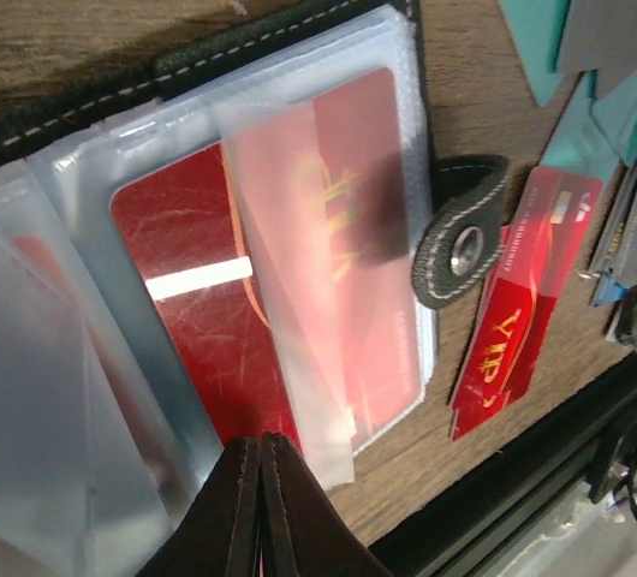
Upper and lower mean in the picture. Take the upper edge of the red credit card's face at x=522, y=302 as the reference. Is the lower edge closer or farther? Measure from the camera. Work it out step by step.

Normal (right, down, forward): x=0.64, y=0.36, z=-0.67
Result: Farther.

